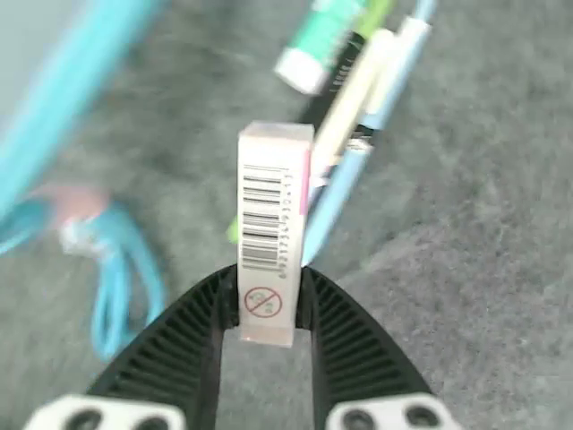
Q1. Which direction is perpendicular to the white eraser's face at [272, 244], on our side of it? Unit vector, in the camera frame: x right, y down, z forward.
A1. [-0.11, 0.48, -0.87]

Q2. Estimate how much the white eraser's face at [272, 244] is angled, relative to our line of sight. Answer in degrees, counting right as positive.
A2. -9

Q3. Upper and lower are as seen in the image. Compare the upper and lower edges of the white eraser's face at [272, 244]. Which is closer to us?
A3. Upper

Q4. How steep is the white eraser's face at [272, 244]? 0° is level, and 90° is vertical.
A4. 18 deg

